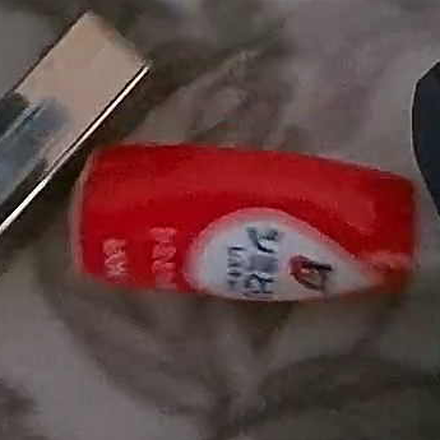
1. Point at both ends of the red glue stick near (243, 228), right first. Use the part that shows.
(416, 231) and (71, 213)
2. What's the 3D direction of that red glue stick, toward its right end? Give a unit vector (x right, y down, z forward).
x=0.99, y=0.07, z=-0.08
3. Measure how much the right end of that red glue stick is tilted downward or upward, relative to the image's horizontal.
3° downward
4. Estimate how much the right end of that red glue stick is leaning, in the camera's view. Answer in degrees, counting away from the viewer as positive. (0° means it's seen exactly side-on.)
-3
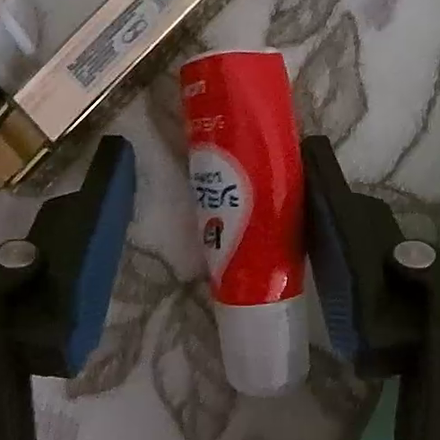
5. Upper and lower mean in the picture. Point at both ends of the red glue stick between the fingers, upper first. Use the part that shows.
(229, 50) and (272, 394)
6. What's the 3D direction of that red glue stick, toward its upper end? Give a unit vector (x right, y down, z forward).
x=-0.13, y=-0.97, z=-0.21
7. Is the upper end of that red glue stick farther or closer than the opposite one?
closer
